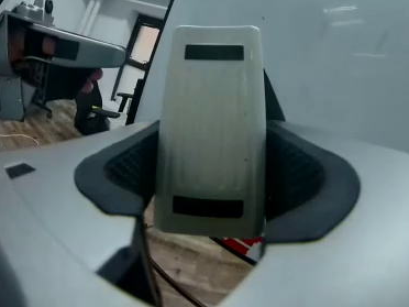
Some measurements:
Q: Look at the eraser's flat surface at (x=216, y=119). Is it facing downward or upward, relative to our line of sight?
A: downward
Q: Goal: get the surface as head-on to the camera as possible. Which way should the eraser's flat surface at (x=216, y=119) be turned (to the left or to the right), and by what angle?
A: turn it to the right by 5°
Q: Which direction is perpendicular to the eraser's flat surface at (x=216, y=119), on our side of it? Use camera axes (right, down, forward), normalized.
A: (-0.14, 0.34, -0.93)
